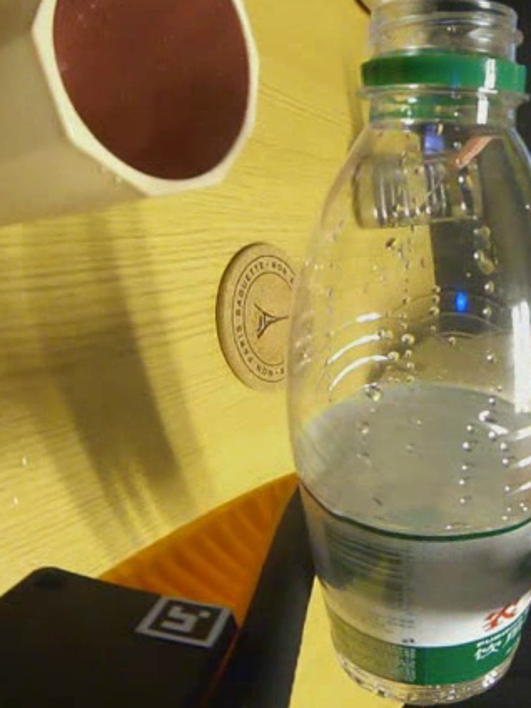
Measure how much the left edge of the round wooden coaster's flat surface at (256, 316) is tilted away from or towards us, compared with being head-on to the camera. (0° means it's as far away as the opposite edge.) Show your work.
Normal (right, down, forward): (0.81, -0.07, -0.58)
Result: 54 deg towards
